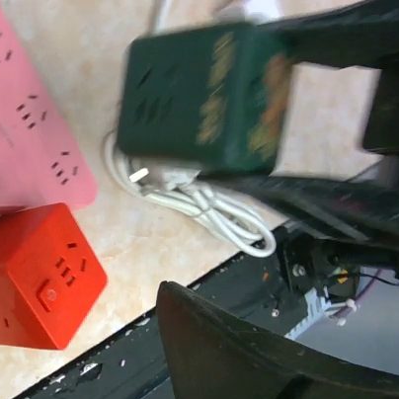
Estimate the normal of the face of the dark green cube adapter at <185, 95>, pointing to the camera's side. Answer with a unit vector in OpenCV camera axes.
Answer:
x=-0.41, y=-0.13, z=-0.90
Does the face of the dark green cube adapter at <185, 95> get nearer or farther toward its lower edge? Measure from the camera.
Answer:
Nearer
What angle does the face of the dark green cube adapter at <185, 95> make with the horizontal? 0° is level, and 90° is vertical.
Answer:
74°
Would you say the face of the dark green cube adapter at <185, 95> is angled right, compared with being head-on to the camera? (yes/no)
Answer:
No
